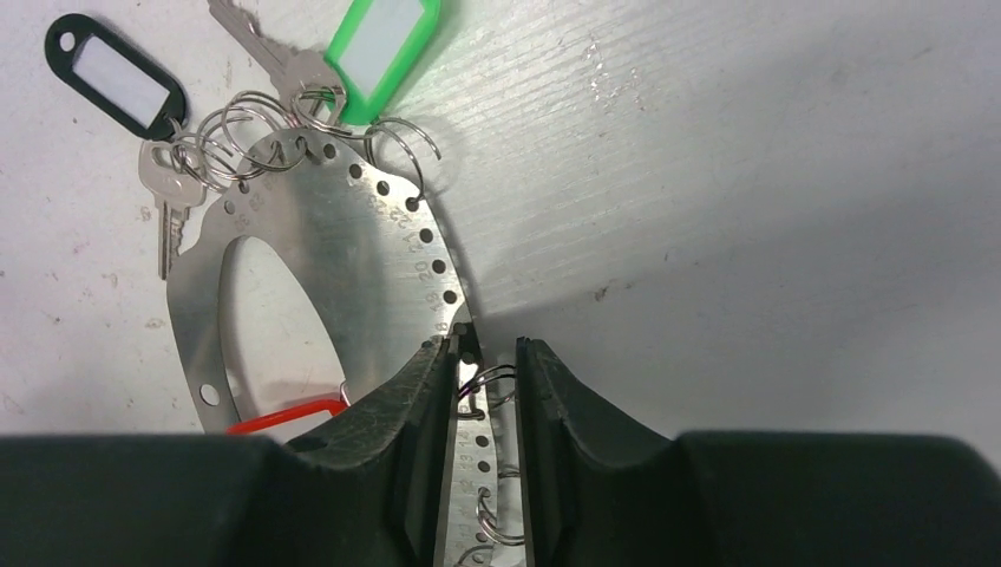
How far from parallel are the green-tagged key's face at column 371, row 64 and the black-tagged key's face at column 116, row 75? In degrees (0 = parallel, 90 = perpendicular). 6°
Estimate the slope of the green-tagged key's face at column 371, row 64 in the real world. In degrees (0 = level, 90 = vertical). 2°
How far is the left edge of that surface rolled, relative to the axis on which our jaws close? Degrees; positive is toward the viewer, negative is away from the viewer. -19
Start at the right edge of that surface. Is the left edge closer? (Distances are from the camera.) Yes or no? no
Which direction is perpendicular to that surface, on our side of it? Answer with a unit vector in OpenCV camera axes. x=-0.31, y=0.34, z=-0.89
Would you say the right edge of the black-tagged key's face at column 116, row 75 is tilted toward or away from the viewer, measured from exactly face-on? toward the viewer
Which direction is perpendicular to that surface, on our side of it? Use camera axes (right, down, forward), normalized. x=-0.24, y=0.29, z=-0.93
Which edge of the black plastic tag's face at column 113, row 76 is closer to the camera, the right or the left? the right edge
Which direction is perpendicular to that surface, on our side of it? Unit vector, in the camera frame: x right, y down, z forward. x=-0.23, y=0.29, z=-0.93
